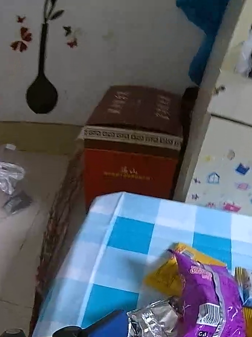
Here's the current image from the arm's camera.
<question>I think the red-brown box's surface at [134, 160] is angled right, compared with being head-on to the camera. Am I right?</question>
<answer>No</answer>
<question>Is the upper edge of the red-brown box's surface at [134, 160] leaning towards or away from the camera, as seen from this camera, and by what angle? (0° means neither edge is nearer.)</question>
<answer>29 deg towards</answer>
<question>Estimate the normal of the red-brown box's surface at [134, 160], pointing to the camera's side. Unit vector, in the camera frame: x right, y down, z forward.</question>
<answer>(-0.15, 0.50, -0.85)</answer>
